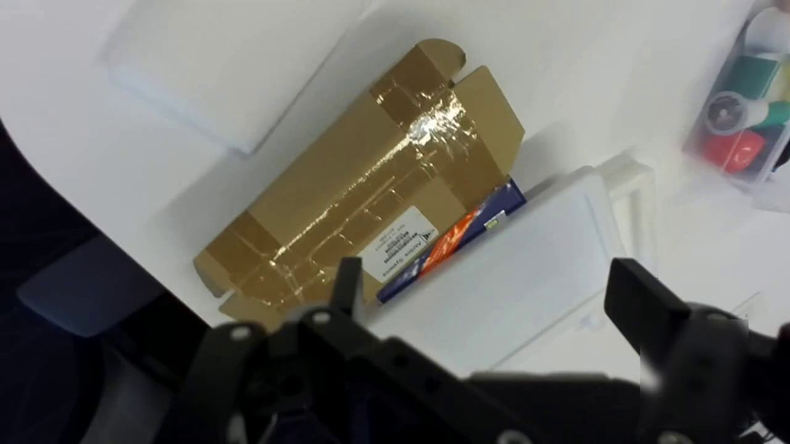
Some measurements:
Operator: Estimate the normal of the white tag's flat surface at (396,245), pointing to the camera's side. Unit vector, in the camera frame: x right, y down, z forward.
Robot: [0.40, 0.52, -0.76]
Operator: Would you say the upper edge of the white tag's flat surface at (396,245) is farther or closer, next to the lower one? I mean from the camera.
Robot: closer
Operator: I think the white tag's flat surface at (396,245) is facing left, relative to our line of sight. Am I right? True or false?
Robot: false
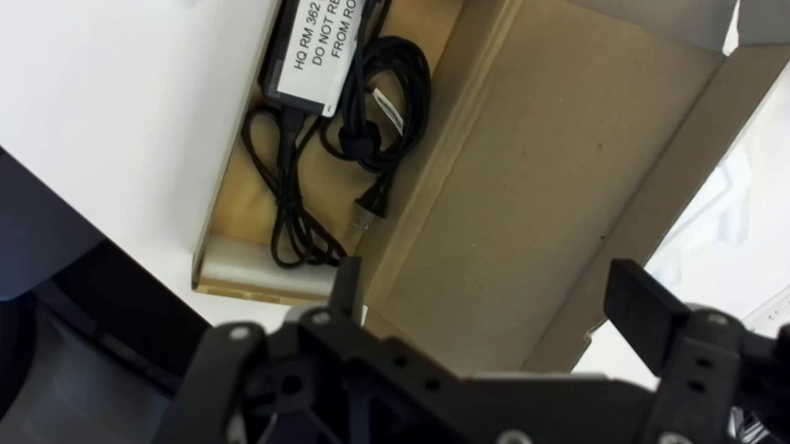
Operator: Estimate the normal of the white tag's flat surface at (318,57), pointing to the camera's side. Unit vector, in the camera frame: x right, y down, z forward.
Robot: [0.34, 0.40, -0.85]
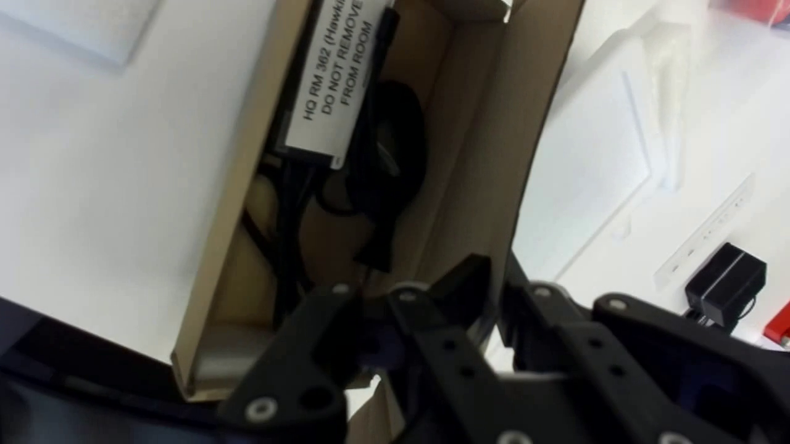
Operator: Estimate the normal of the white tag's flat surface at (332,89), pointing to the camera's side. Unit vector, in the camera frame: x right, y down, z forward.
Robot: [0.54, 0.41, -0.73]
